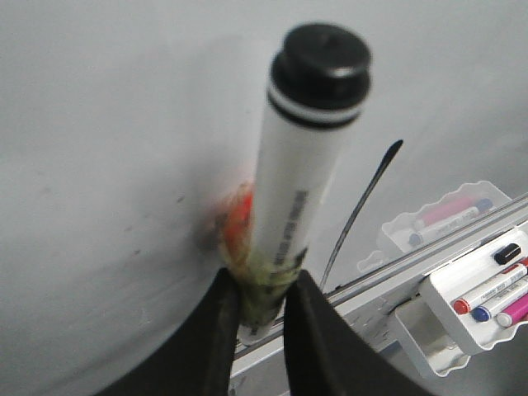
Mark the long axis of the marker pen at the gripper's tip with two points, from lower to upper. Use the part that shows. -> (254, 334) and (327, 24)
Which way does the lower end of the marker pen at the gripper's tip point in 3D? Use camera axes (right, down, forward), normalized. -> [-0.11, 0.64, 0.76]
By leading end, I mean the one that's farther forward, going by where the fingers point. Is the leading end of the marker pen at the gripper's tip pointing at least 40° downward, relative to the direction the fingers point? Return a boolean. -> True
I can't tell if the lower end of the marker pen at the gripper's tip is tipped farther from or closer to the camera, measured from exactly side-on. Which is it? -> Farther.
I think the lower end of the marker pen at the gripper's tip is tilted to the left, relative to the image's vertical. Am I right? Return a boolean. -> True
